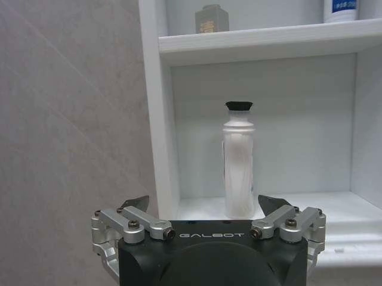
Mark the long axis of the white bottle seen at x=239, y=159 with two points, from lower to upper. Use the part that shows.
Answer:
x=239, y=219 and x=238, y=101
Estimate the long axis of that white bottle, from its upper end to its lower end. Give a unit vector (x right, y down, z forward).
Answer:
(0.03, 1.00, 0.09)
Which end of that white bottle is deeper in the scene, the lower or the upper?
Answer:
lower
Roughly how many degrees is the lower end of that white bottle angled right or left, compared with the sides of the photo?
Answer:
0°
